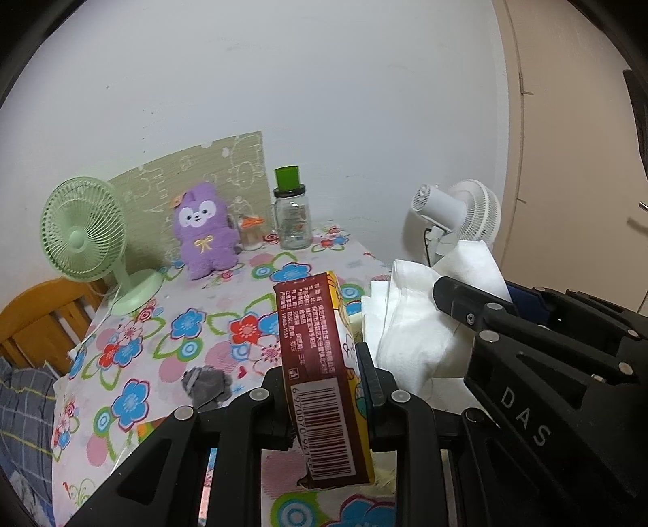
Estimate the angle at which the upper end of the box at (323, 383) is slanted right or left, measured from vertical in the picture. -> left by 10 degrees
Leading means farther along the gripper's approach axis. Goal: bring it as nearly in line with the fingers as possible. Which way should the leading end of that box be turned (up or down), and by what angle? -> turn it down by 44 degrees
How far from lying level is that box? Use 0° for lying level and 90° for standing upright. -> 24 degrees
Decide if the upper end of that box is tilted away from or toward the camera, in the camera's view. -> away from the camera
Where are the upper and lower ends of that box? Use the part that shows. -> (306, 275) and (342, 489)
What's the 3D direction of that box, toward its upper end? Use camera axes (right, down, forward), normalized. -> x=-0.16, y=-0.81, z=0.57
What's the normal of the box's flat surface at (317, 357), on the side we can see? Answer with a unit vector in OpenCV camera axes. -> x=-0.15, y=-0.57, z=-0.81
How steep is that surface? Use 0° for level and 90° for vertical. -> 23 degrees
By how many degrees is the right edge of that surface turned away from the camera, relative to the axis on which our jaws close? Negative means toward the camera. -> -9
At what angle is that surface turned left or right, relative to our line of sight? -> left by 10 degrees
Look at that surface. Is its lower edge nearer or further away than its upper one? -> nearer
